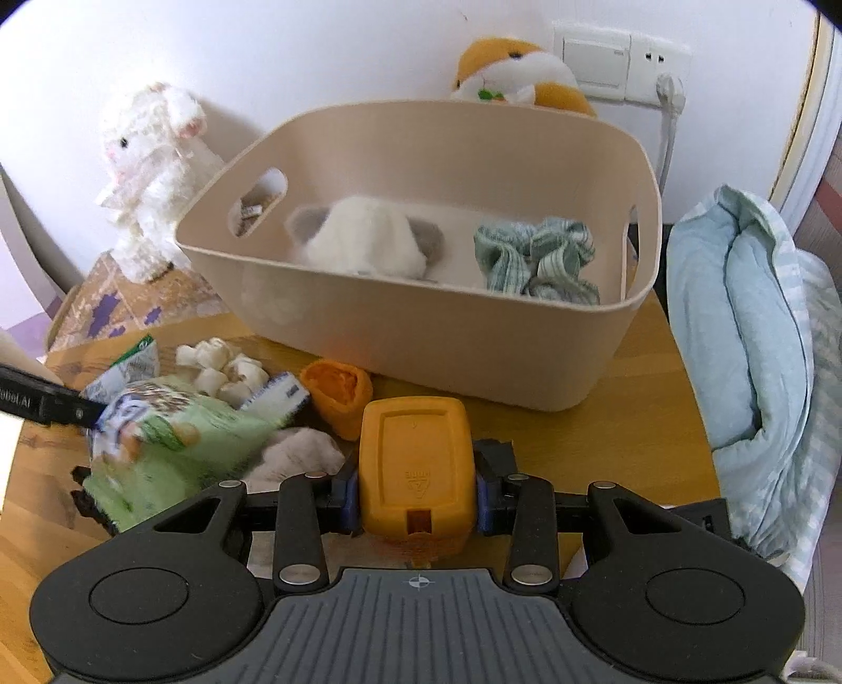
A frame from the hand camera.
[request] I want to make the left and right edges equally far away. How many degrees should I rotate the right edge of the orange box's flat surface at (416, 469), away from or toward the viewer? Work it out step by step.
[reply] Normal (right, down, forward): x=0.00, y=-0.73, z=-0.69
Result: turn it 1° away from the viewer
